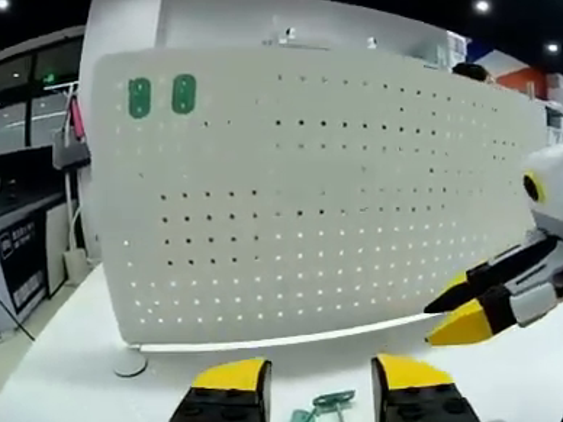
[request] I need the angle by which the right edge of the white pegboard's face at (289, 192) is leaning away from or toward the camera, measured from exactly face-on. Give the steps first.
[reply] Normal (right, down, forward): [0.17, 0.20, -0.96]
Result: 11° away
